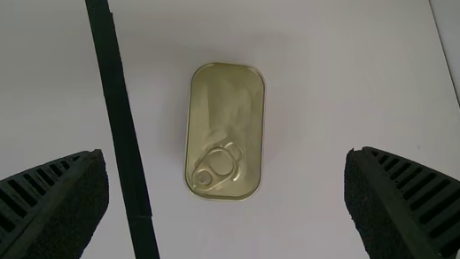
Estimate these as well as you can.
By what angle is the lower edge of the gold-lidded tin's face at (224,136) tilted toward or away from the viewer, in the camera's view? 6 degrees toward
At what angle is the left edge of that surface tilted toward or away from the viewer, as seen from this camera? 3 degrees toward
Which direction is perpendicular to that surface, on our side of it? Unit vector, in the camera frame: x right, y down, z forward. [0.06, -0.12, -0.99]
